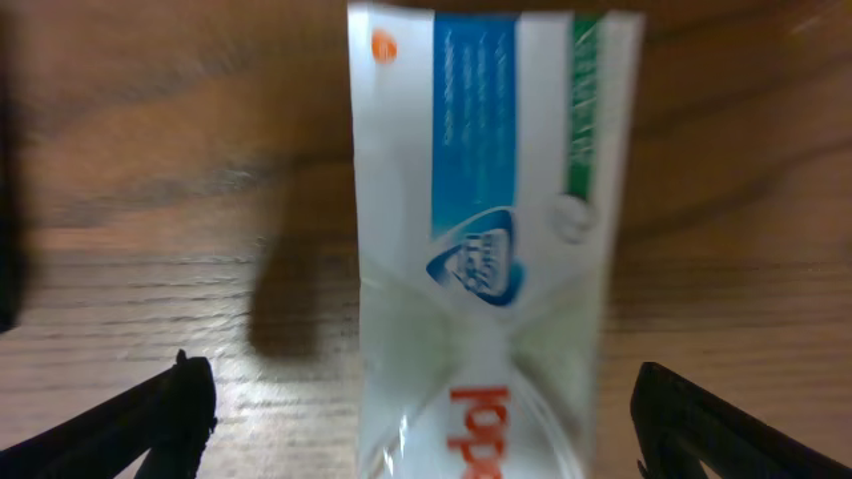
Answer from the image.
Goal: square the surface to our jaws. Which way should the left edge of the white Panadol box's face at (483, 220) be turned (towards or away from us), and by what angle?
turn it 2 deg away from us
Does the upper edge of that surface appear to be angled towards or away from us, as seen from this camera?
towards
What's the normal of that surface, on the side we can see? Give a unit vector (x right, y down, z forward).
[0.03, 0.18, -0.98]
